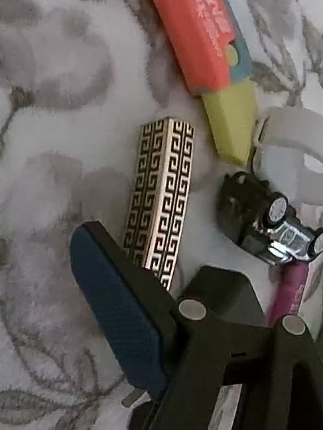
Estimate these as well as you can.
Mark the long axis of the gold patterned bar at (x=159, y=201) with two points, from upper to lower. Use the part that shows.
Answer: (x=165, y=116) and (x=146, y=286)
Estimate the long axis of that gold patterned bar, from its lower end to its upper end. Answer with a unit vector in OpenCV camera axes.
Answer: (0.10, -0.99, 0.10)
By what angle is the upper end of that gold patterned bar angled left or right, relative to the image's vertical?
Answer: right by 6 deg
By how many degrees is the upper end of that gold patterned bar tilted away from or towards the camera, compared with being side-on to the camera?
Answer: away from the camera by 8 deg
